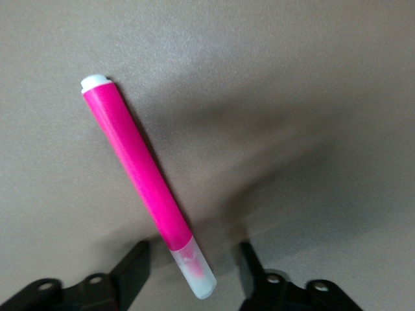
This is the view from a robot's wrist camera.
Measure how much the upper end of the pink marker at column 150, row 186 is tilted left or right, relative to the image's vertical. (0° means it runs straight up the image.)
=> 28° left
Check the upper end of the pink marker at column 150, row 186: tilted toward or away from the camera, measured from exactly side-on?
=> toward the camera
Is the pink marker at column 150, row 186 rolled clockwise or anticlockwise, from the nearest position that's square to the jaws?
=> anticlockwise
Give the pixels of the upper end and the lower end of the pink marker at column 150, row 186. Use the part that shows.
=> column 91, row 75 and column 209, row 295
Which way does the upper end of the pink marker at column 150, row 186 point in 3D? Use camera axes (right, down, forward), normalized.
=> x=-0.40, y=-0.88, z=-0.25
